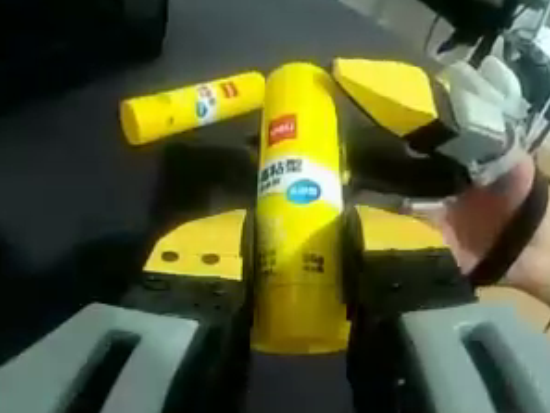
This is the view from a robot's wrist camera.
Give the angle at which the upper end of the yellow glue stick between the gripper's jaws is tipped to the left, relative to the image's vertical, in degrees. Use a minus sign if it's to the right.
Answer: -1
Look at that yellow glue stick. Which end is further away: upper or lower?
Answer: the upper end
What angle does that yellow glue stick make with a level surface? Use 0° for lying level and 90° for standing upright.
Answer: 10°
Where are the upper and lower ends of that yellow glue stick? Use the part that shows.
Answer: (301, 63) and (299, 353)
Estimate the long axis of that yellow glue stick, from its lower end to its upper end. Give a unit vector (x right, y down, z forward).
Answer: x=0.05, y=-0.89, z=0.44
